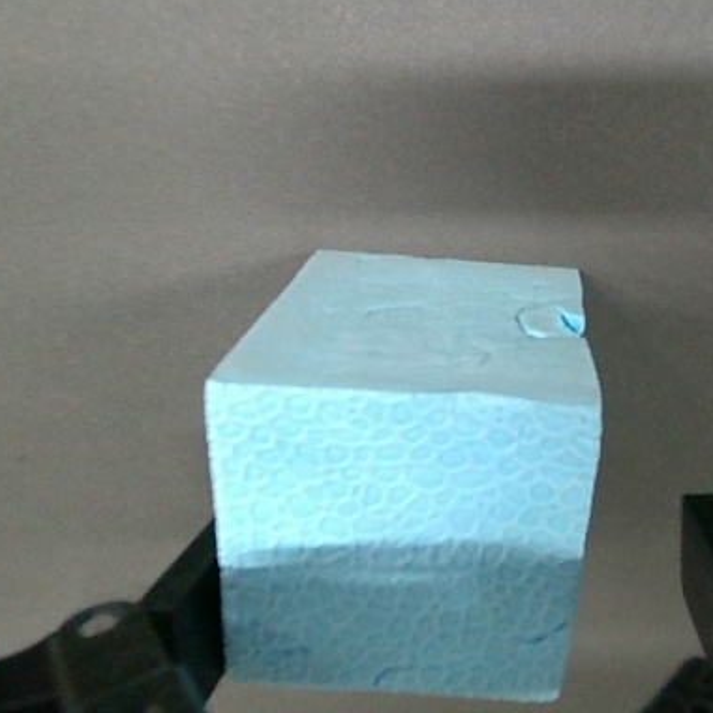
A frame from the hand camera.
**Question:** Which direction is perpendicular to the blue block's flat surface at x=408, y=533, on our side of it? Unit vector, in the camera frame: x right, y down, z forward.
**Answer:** [-0.21, 0.43, -0.88]

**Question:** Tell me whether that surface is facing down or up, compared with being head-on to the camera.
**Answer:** Down.

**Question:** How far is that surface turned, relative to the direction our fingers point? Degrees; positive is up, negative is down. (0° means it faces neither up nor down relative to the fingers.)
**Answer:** -14

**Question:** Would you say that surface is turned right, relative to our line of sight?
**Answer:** Nope.

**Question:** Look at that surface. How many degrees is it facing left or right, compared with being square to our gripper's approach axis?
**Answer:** 0 degrees.

